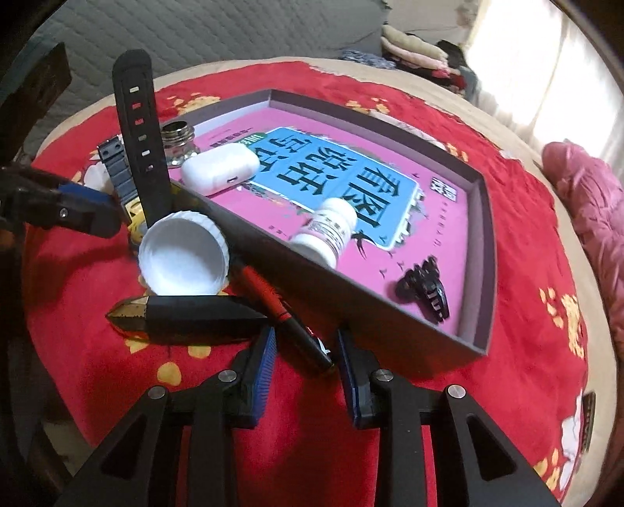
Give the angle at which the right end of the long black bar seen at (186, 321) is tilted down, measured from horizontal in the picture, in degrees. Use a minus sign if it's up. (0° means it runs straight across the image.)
2

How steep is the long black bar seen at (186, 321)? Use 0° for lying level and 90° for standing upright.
4°

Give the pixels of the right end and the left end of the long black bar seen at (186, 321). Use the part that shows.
(268, 321) and (106, 315)

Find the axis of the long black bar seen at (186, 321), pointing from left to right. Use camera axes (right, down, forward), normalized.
(0.97, 0.02, 0.25)

